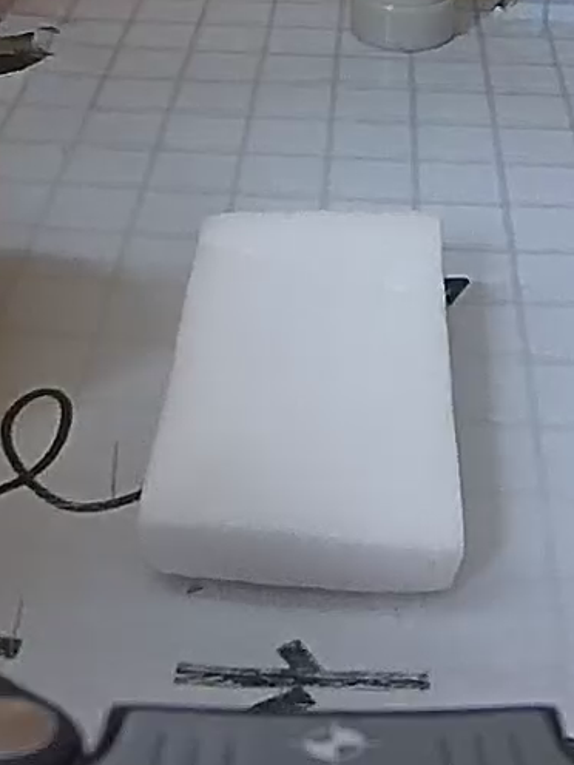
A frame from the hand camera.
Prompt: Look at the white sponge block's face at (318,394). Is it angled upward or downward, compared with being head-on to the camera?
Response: Upward.

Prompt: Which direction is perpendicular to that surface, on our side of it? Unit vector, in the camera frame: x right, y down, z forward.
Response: x=0.00, y=-0.70, z=-0.71

